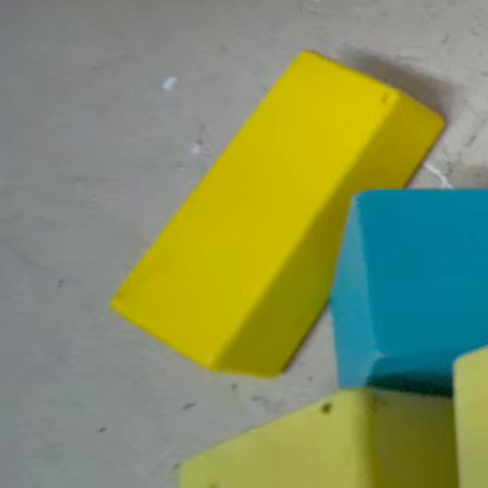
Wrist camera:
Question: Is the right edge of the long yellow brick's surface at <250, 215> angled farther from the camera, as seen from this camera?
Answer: No.

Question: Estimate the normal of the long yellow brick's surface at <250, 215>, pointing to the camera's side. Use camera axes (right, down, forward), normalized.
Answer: x=-0.71, y=-0.29, z=-0.63

